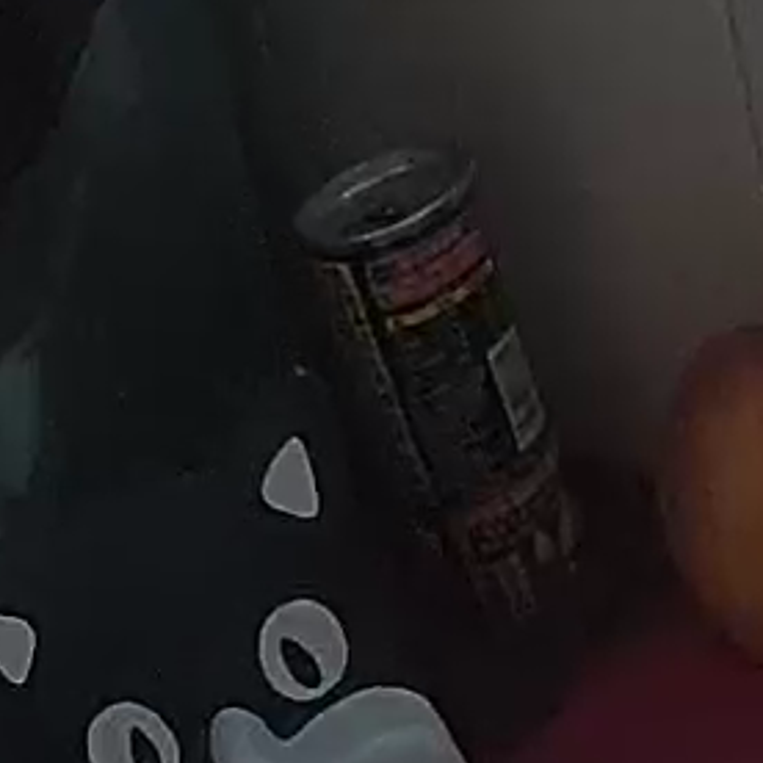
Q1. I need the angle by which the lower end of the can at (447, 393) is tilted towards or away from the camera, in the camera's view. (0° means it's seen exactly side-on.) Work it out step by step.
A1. Ends: lower (542, 622); upper (367, 159)
Axis, upper to lower (right, down, forward): x=0.37, y=0.86, z=0.35
Result: away by 22 deg

